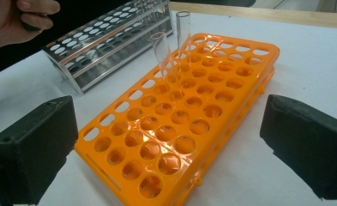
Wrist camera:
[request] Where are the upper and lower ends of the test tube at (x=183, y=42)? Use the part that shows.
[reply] (x=183, y=10) and (x=184, y=70)
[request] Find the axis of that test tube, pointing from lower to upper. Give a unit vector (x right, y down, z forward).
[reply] [-0.07, -0.54, -0.84]
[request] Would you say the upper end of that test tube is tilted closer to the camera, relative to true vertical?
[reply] yes
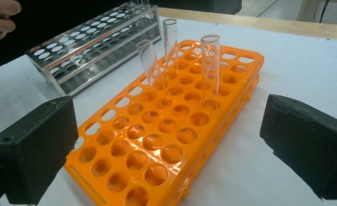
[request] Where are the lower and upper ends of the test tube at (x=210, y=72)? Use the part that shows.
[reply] (x=209, y=109) and (x=212, y=34)
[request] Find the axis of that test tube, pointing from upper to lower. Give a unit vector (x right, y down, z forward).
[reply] [0.11, 0.77, 0.63]
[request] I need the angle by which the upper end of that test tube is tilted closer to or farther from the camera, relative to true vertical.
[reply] farther by 6°
